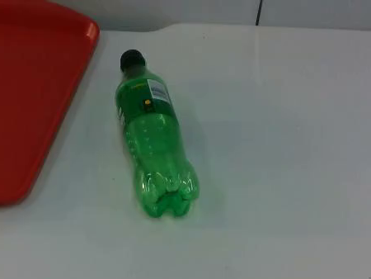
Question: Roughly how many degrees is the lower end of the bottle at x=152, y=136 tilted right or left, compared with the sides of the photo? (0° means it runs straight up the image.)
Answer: right by 14 degrees

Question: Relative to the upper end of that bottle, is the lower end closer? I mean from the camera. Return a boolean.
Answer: true

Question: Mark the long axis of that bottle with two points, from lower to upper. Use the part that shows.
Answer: x=173, y=217 and x=130, y=49

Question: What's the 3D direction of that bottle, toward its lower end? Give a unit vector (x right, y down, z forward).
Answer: x=0.23, y=0.74, z=-0.63

